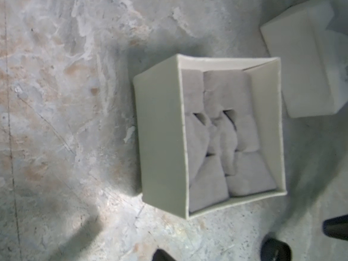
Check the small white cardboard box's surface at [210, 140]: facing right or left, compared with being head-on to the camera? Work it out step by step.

Normal (right, down, forward): (0.74, -0.20, -0.64)
Result: Right

